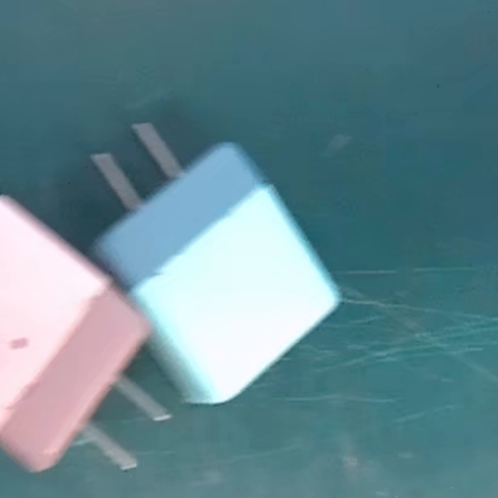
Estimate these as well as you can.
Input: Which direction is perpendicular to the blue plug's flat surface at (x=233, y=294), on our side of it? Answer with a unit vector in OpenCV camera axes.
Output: [0.34, -0.13, -0.93]
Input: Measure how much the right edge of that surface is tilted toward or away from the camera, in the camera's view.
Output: Away from the camera by 19 degrees.
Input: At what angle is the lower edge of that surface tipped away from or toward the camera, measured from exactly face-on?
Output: Toward the camera by 5 degrees.
